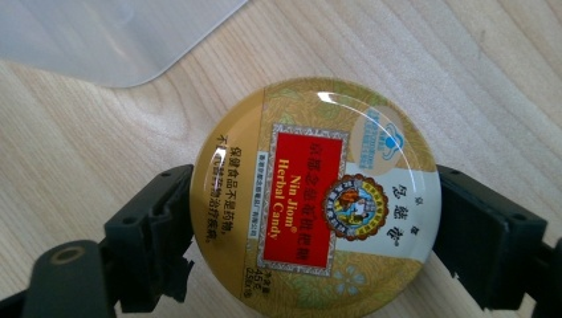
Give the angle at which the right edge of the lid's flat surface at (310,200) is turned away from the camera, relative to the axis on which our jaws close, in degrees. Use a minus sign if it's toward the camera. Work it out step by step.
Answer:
Normal (right, down, forward): [-0.07, 0.04, -1.00]
Line between the fingertips: [1.00, 0.01, 0.01]
Result: -4
